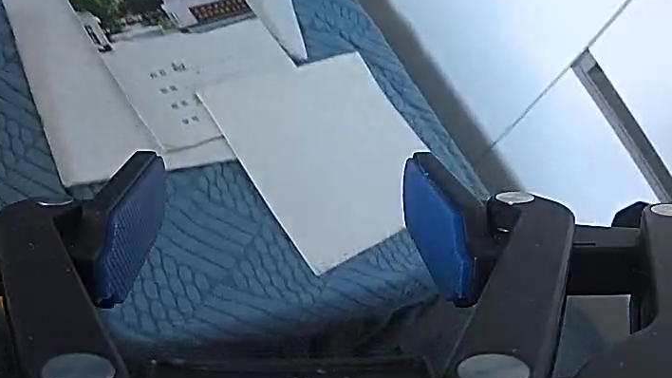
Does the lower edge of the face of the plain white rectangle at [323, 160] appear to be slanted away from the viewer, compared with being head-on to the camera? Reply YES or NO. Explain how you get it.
Normal (right, down, forward): [0.47, -0.53, -0.70]
Result: NO

